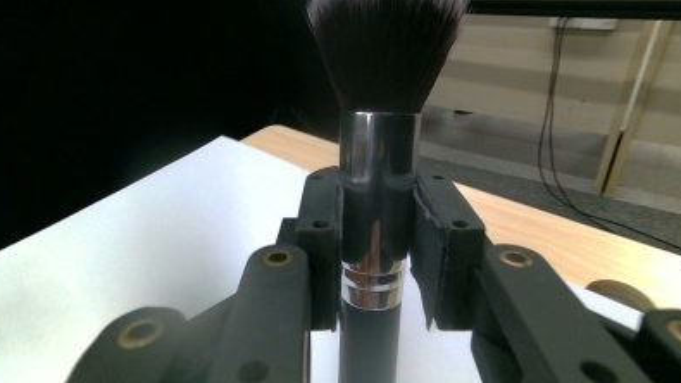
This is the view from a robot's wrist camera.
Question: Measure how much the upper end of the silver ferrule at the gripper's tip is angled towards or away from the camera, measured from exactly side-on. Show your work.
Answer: Ends: upper (385, 112); lower (371, 309)
Axis, lower to upper (right, down, forward): (0.03, -0.95, -0.32)
Result: Towards the camera by 23 degrees

